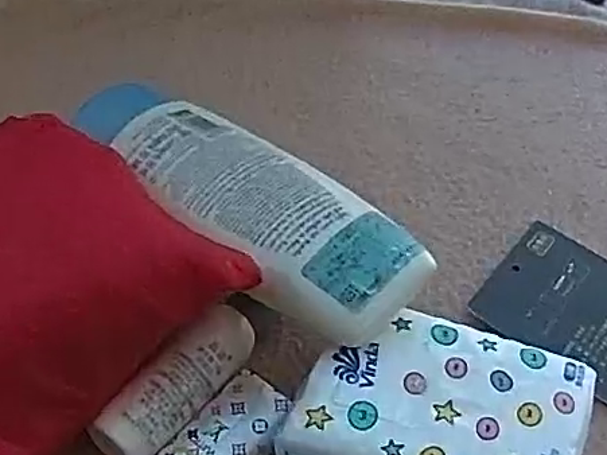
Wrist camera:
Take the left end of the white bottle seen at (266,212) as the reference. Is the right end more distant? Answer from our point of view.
Nope.
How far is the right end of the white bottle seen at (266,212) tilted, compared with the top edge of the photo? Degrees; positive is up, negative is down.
-37
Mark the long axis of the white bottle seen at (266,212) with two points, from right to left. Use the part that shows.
(401,317) and (128,110)
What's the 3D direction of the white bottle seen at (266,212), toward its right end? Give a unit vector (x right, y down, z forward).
x=0.66, y=0.50, z=-0.56
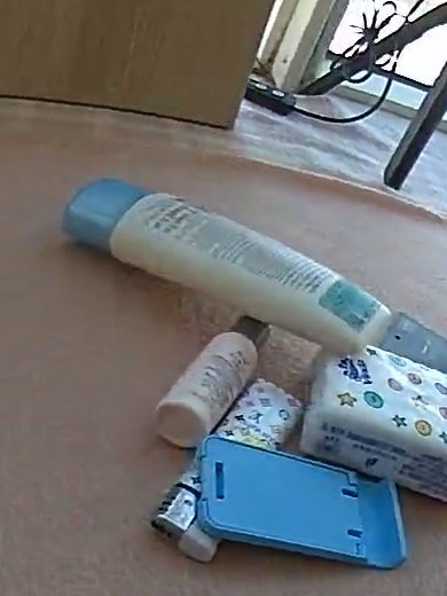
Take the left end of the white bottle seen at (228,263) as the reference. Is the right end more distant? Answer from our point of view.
Nope.
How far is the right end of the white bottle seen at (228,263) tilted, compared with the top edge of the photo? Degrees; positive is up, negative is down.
-24
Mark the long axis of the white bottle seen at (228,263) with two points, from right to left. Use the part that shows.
(380,339) and (71,197)
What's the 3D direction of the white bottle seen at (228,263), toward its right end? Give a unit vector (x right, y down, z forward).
x=0.84, y=0.42, z=-0.34
